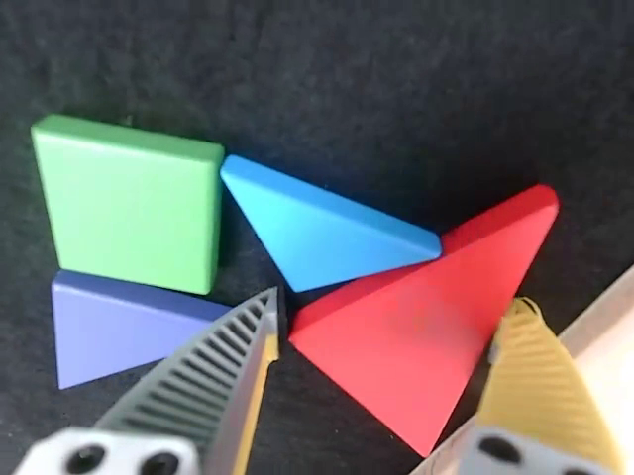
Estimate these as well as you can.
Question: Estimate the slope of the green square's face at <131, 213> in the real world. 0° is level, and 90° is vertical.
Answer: 2 deg

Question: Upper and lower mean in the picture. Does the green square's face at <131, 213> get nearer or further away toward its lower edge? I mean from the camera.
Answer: further away

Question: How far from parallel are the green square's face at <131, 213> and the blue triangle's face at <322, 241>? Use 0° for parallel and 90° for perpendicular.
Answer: 4 deg

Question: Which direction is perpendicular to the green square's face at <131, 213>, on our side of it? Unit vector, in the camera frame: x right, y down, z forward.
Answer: [-0.06, 0.60, -0.79]

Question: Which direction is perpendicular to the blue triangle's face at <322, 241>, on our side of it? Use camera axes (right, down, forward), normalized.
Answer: [-0.08, 0.65, -0.75]

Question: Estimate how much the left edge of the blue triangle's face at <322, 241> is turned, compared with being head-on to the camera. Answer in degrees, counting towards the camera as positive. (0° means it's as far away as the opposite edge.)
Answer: -5

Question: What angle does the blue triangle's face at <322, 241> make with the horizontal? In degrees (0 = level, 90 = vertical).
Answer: 6 deg

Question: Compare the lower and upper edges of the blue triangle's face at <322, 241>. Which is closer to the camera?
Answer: the upper edge

